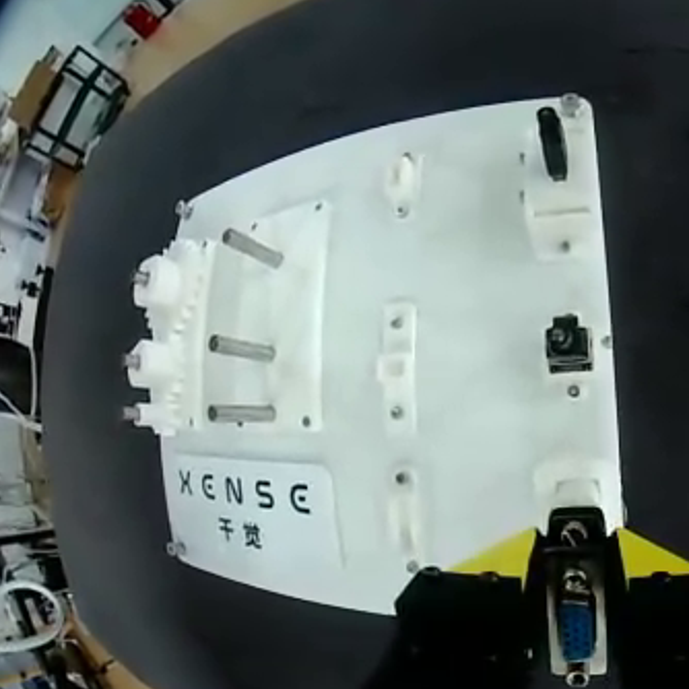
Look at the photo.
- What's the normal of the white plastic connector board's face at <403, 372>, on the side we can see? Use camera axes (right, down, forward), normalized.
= (-0.52, -0.14, -0.84)
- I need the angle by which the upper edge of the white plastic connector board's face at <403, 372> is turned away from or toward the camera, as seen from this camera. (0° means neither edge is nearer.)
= 5° away
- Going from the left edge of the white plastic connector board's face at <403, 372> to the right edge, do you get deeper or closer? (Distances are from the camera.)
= closer
